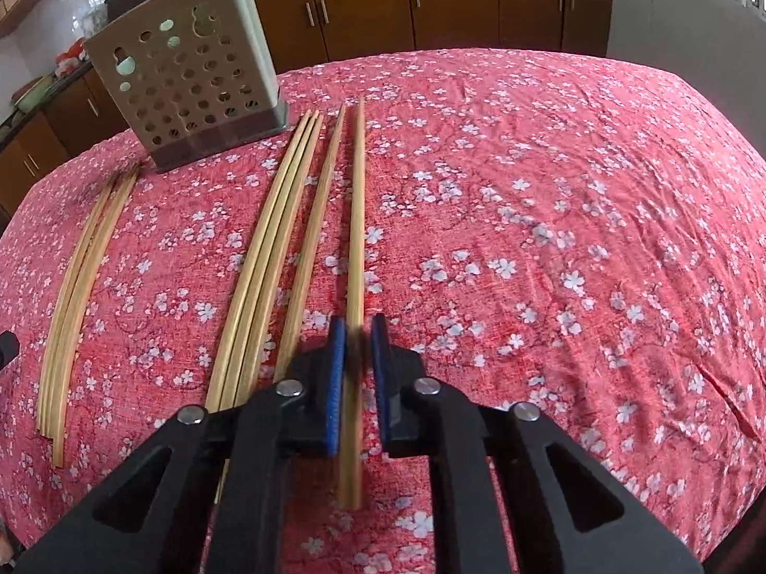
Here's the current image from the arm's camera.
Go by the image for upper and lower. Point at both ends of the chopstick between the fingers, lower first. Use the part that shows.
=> <350, 509> and <360, 97>
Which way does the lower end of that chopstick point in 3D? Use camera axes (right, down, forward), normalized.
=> x=0.03, y=0.86, z=-0.51
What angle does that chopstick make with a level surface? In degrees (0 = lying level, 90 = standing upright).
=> 0 degrees
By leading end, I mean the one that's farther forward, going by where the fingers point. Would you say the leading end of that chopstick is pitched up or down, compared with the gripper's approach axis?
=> Up
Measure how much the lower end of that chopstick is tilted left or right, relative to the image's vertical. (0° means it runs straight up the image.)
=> Left by 1 degree
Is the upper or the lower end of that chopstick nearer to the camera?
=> The lower end
